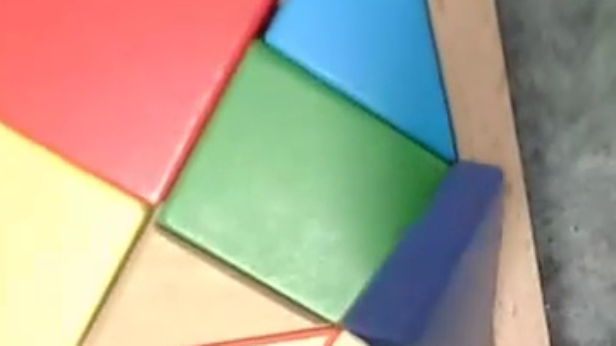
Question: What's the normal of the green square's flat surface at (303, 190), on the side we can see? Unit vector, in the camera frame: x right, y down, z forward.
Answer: (-0.16, 0.31, -0.94)

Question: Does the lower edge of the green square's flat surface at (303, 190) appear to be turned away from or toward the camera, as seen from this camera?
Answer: away

